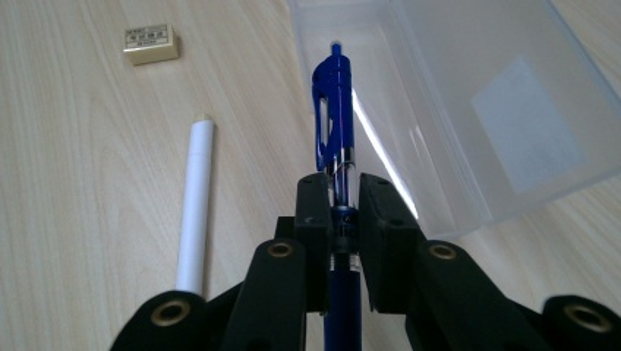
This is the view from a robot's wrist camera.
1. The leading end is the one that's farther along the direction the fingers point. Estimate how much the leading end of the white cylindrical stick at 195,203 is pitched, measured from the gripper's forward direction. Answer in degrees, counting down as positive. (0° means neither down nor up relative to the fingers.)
-49
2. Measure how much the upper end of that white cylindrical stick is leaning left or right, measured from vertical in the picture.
4 degrees right
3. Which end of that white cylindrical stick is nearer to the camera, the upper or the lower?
the lower end
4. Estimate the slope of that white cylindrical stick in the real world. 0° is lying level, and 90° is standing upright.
1 degree
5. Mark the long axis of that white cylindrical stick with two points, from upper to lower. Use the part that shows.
202,115 and 189,295
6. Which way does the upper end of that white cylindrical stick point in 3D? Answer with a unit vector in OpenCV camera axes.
(-0.07, -0.92, 0.39)
